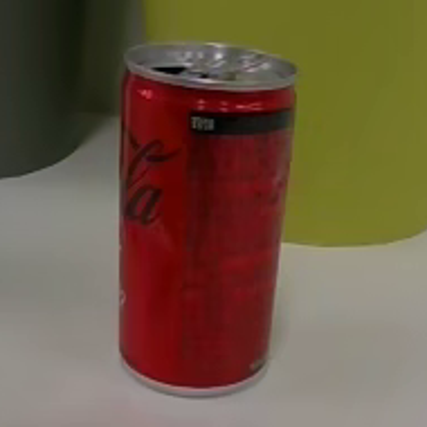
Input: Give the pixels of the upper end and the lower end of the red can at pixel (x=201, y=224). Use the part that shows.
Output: (x=208, y=45) and (x=194, y=394)
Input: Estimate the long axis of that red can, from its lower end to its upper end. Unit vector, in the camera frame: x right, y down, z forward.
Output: [0.05, -0.92, -0.39]
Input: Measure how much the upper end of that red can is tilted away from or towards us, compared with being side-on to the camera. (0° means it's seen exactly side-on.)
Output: 24° towards us.
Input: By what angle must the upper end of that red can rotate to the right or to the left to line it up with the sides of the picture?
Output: Turn it 2° to the left.
